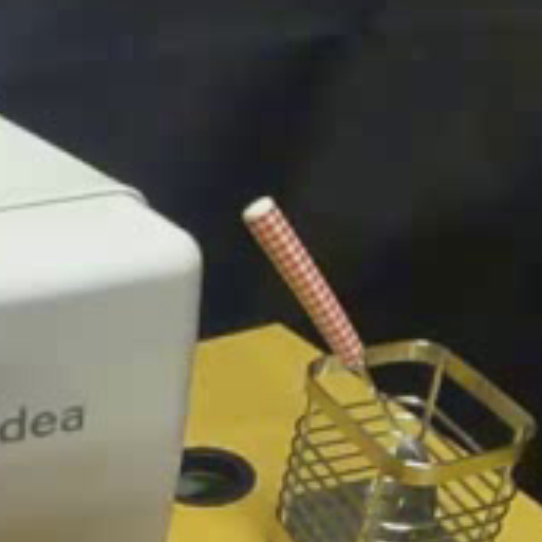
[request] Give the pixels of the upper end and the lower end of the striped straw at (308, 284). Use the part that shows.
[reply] (252, 202) and (359, 369)
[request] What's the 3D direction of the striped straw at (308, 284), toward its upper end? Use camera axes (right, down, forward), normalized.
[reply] (-0.51, -0.80, -0.32)
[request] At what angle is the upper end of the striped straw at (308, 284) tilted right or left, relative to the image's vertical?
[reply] 33 degrees left
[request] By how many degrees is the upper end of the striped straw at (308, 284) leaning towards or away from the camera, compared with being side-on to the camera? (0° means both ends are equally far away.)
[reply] 21 degrees towards
